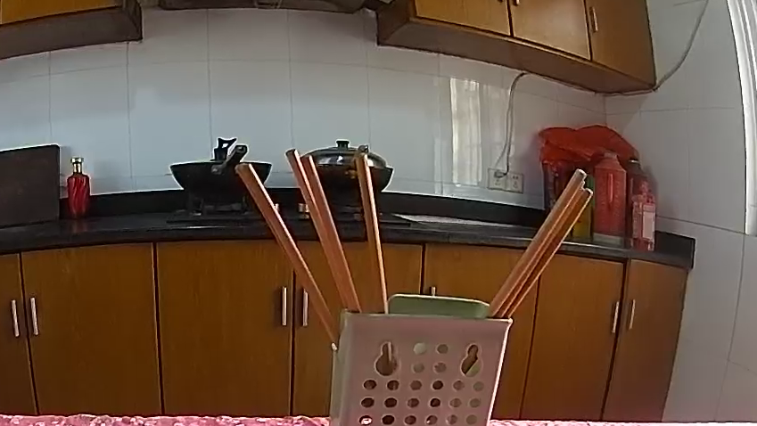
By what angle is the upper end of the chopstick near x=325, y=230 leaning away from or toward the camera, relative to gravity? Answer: 25° toward
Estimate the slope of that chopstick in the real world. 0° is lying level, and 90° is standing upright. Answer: 59°
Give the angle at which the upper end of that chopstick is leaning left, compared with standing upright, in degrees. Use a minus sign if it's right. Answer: 21
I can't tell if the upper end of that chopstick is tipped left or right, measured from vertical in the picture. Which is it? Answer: left
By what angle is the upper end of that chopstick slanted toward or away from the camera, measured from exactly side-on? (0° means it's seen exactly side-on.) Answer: 27° toward
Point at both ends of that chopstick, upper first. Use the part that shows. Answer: x=294, y=148 and x=353, y=313
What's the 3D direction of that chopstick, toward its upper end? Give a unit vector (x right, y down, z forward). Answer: [-0.23, -0.86, -0.44]
